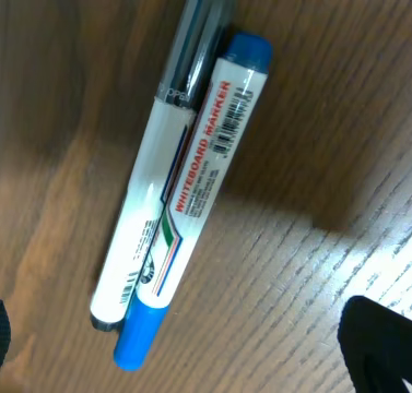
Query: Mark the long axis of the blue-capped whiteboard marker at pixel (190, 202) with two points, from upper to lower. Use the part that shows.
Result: (257, 36) and (123, 369)
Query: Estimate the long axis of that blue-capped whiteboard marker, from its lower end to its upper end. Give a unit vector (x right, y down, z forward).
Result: [0.36, -0.87, -0.34]
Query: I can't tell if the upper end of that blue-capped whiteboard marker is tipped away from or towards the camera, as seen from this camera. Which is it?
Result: Towards the camera.
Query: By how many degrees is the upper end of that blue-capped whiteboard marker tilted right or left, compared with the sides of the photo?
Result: 22 degrees right.
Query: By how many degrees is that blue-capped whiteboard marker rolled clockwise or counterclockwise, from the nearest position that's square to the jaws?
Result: 19 degrees clockwise.
